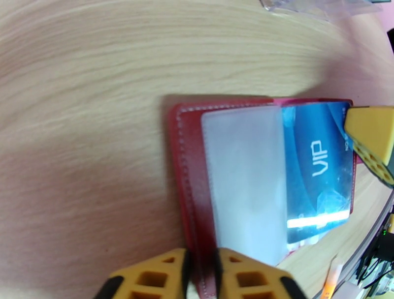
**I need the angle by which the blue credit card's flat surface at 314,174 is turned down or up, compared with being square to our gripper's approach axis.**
22 degrees up

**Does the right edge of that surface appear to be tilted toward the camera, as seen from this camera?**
no

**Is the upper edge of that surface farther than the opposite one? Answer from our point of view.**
no

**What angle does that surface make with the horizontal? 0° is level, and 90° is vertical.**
17 degrees

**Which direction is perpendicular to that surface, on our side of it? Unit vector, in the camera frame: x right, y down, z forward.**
[0.11, 0.08, -0.99]

